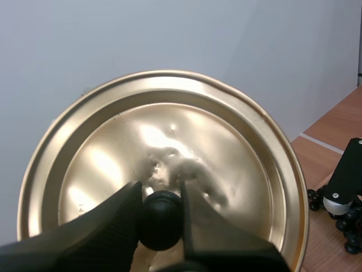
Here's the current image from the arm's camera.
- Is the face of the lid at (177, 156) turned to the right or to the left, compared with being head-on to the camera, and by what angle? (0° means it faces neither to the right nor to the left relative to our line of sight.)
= left by 5 degrees
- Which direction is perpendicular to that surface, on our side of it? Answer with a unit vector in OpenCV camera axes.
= x=-0.08, y=-0.10, z=-0.99
